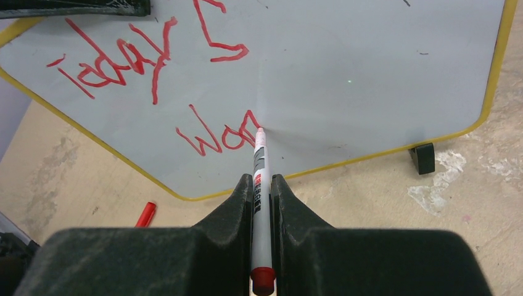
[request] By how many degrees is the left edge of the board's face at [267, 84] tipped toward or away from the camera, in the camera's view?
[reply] 1 degree toward.
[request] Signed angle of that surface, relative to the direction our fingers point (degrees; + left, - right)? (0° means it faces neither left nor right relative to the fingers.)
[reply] 0
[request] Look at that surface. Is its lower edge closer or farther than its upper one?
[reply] Farther.
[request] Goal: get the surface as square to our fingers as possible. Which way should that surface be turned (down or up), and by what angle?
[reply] Turn it 3 degrees up.
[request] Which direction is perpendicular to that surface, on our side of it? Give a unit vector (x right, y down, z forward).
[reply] [-0.01, 0.75, -0.66]
